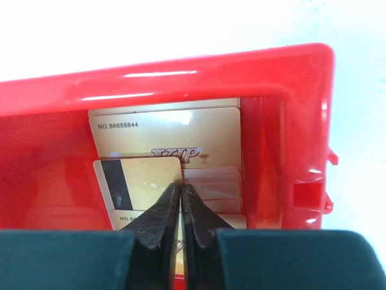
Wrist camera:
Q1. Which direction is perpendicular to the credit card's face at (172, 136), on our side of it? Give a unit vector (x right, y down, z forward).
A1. (-0.18, 0.36, -0.91)

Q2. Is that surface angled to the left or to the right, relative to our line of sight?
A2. Left

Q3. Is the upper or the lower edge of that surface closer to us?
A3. Upper

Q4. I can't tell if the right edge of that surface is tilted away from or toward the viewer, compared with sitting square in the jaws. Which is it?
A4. Toward

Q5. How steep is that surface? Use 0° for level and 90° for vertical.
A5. 3°

